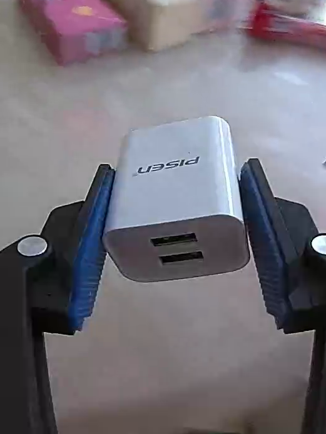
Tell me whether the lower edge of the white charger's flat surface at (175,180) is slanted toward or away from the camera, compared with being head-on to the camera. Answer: toward
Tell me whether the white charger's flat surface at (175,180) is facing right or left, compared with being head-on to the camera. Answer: left
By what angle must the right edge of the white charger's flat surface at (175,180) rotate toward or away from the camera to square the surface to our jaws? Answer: turn it away from the camera by 9°
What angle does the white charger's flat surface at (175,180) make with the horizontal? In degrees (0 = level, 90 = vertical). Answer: 21°
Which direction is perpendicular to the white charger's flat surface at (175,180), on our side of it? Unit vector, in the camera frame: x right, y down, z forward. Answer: (-0.16, -0.65, -0.74)
